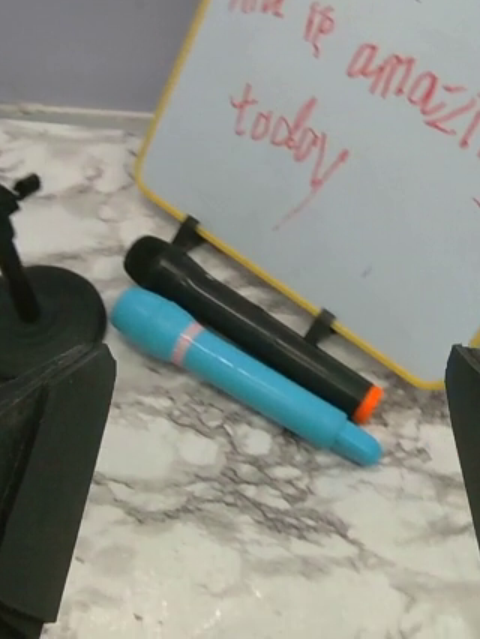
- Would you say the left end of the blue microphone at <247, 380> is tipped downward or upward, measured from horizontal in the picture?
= upward
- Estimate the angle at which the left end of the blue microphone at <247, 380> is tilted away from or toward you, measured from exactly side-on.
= 7° away from me
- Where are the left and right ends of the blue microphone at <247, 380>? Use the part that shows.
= <115, 302> and <380, 457>
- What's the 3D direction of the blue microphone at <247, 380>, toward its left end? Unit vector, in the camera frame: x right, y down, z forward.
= [-0.85, -0.49, 0.18]
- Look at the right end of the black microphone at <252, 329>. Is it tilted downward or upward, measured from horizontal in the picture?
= downward
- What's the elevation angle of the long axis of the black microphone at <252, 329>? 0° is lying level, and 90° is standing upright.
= 4°
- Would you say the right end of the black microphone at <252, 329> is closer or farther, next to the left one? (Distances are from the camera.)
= closer
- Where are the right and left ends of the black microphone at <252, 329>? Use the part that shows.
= <373, 410> and <130, 247>
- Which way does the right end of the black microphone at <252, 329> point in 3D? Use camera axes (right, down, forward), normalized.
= [0.81, 0.55, -0.23]
